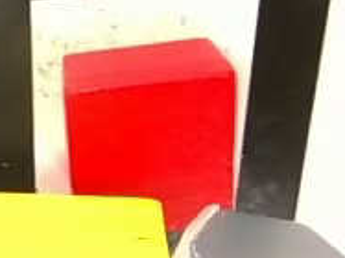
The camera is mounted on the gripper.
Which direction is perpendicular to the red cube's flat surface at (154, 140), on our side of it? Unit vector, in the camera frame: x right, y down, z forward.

(0.16, 0.27, -0.95)

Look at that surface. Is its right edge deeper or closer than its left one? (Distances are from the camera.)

Deeper.

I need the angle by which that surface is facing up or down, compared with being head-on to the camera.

Down by 17 degrees.

